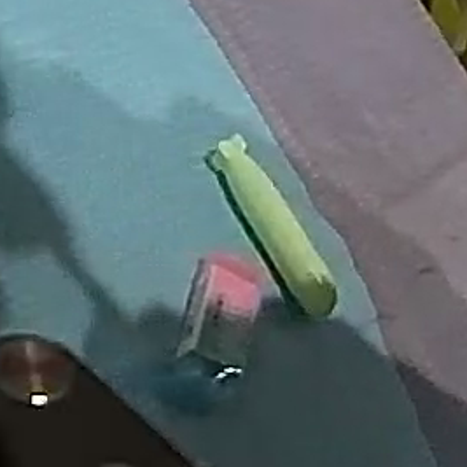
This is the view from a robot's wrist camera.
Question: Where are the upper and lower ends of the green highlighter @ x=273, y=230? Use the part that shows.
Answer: x=217, y=140 and x=326, y=320

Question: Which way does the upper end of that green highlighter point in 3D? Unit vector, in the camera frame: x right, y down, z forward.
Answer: [-0.56, -0.81, 0.16]

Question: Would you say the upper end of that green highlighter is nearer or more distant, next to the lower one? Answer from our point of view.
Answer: More distant.

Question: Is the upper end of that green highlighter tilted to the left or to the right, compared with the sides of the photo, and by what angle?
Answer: Left by 31 degrees.

